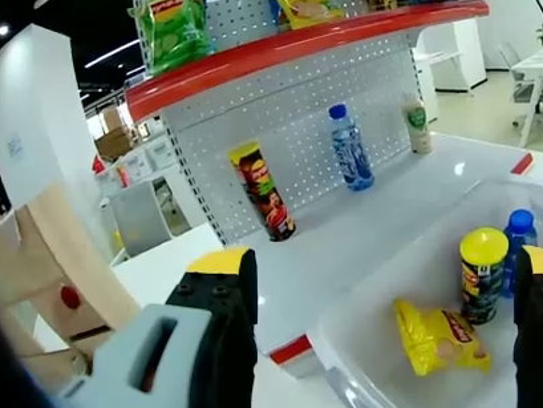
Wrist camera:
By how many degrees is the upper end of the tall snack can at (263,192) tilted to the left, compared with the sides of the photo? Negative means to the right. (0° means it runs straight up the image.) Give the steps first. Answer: Ends: upper (242,144); lower (287,238)
Result: 26
